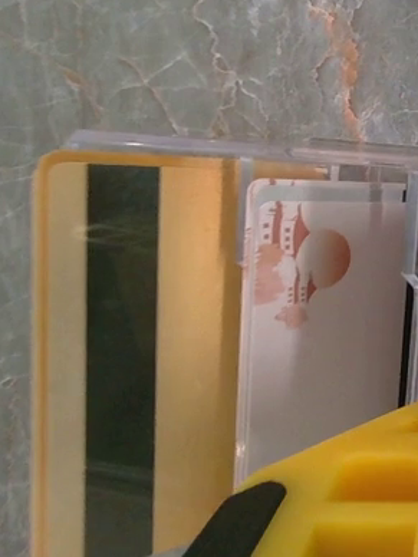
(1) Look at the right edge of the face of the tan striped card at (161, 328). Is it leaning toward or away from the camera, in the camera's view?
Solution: toward
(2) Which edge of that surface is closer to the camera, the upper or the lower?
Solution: upper
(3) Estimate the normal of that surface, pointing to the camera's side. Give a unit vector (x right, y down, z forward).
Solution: [-0.29, 0.21, -0.93]
